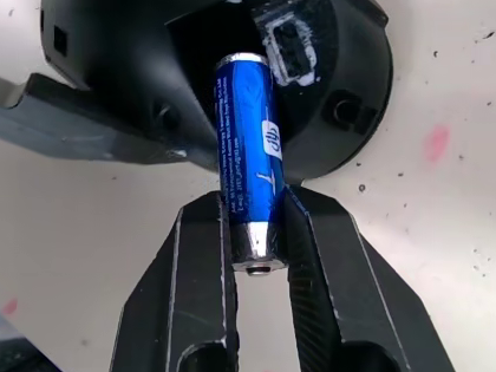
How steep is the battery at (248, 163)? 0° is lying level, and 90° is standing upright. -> 17°.
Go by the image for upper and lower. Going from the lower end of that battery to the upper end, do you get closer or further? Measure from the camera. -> Further.
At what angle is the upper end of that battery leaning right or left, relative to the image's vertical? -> 4° left.
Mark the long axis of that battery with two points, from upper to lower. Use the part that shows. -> (241, 53) and (255, 273)
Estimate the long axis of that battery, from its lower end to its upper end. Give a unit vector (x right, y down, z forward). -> [-0.06, -0.96, 0.29]
